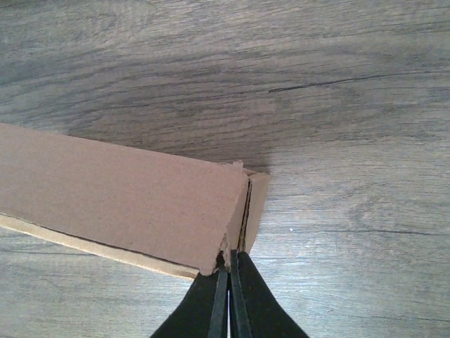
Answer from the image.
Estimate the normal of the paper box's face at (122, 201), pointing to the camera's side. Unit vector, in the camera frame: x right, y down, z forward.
[-0.07, -0.71, -0.70]
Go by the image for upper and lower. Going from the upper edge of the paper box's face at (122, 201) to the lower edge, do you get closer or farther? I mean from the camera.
Closer
